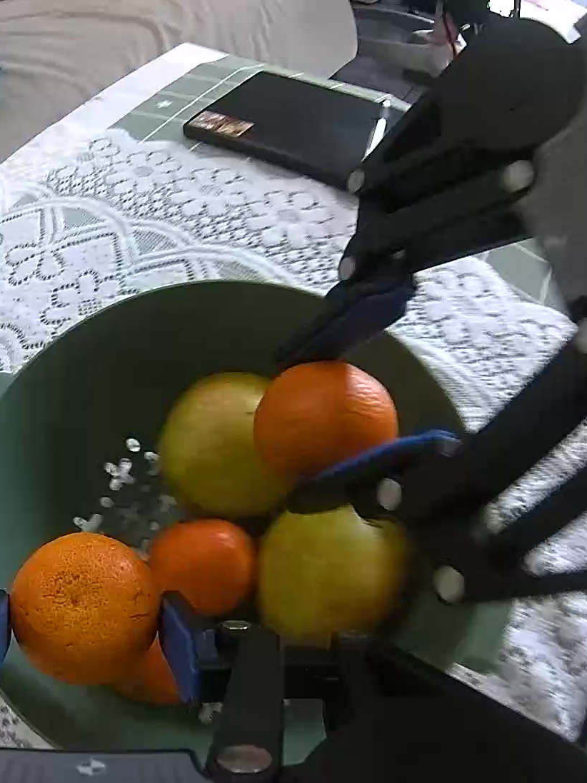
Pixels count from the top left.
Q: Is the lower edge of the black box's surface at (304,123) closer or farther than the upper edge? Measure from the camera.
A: closer
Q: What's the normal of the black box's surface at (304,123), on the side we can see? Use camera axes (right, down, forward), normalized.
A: (0.04, -0.51, -0.86)
